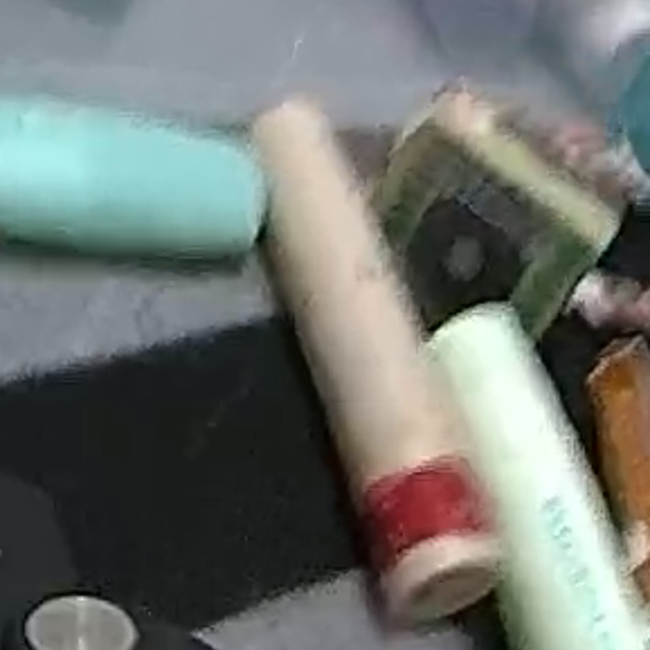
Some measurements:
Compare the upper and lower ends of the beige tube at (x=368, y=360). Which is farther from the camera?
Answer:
Upper
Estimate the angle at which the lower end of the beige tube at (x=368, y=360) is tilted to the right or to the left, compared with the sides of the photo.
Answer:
21 degrees right
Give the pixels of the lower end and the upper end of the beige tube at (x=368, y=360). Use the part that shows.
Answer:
(x=457, y=613) and (x=268, y=110)
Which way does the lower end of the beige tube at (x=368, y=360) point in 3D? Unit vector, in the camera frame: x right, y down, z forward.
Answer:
[0.30, 0.75, -0.59]
